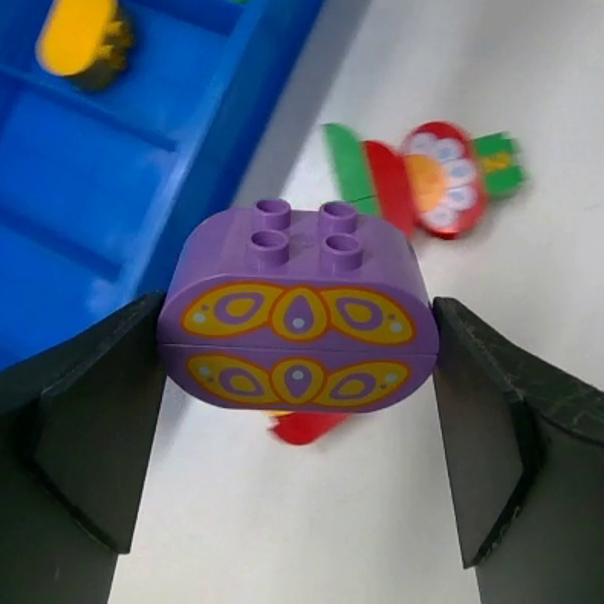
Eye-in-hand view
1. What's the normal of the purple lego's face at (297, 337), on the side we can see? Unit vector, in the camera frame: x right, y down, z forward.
(-0.01, 0.57, -0.82)
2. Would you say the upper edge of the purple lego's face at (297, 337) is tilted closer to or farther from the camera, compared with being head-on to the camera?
Closer
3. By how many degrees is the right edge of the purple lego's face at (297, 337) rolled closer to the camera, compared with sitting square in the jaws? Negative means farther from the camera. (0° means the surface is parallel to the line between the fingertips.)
-2
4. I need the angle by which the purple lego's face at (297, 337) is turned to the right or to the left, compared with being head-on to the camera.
1 deg left
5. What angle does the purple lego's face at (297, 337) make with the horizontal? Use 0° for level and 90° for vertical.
36 deg
